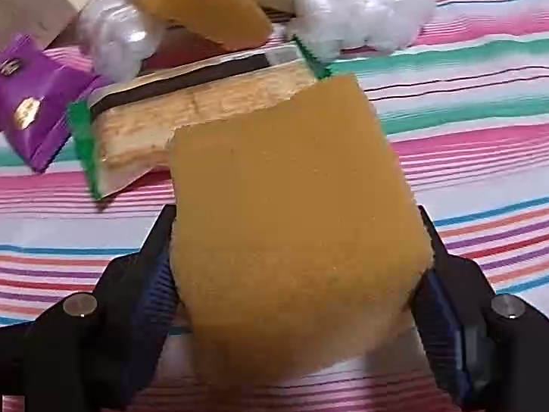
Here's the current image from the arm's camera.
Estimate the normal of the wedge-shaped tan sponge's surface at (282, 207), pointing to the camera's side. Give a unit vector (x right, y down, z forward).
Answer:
x=-0.15, y=-0.54, z=-0.83
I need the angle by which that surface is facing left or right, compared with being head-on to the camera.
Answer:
9° left
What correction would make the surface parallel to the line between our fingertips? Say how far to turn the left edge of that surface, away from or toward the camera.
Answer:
Turn it 7° toward the camera
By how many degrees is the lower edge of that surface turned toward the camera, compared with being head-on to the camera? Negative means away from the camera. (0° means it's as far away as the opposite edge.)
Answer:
33
